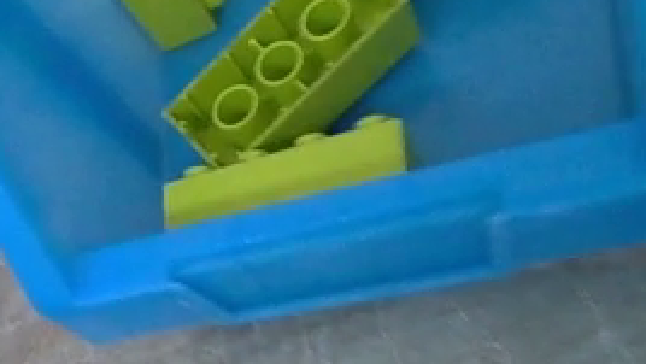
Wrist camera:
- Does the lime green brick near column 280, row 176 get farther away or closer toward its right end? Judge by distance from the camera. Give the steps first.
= Ends: right column 406, row 142; left column 161, row 207
Axis, left to right (right, down, forward): [0.95, -0.21, -0.22]
Result: Closer.
